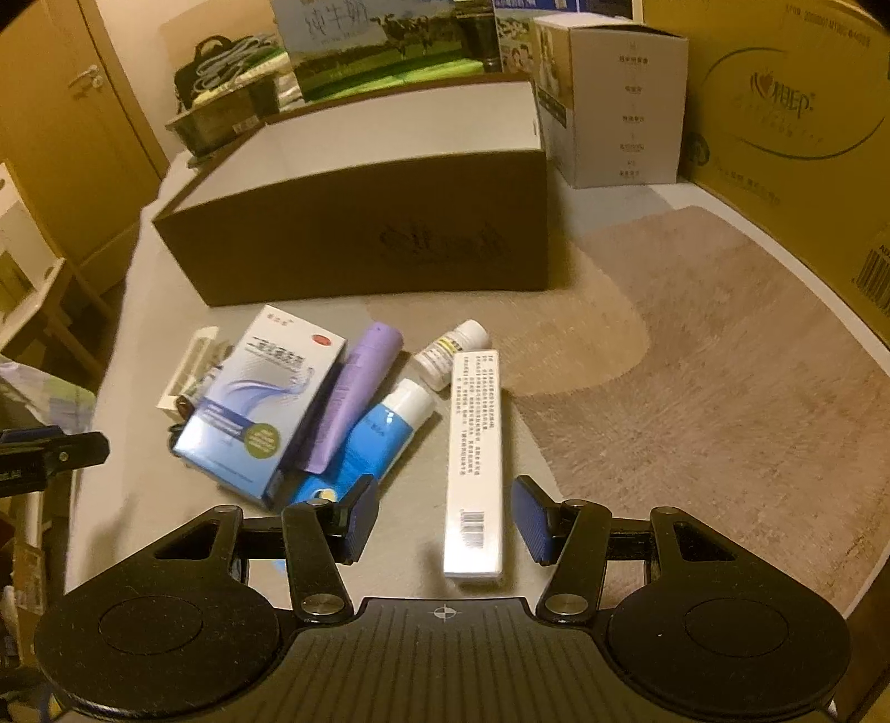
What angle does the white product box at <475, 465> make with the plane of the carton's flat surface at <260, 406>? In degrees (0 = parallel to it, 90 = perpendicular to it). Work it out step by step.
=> Ends: upper <475, 350>; lower <473, 579>
Axis, lower to upper (right, down, forward): (0.04, -0.78, 0.62)
Other normal: (0.24, -0.48, -0.84)
Result: 7 degrees.
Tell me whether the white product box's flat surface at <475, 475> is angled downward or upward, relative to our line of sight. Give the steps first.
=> Normal (right, down, forward): (-0.17, -0.61, -0.77)
Result: Up.
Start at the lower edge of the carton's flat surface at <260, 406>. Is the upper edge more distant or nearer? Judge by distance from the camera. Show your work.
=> Normal (right, down, forward): (0.24, -0.48, -0.84)
Result: More distant.
